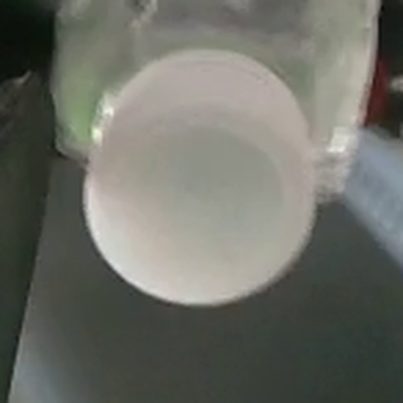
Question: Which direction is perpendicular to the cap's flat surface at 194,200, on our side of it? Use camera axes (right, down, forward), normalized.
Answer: (-0.06, 0.38, -0.92)

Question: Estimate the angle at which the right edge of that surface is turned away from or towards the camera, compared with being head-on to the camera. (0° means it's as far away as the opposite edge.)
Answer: 4° towards the camera

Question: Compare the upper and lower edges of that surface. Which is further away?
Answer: the lower edge

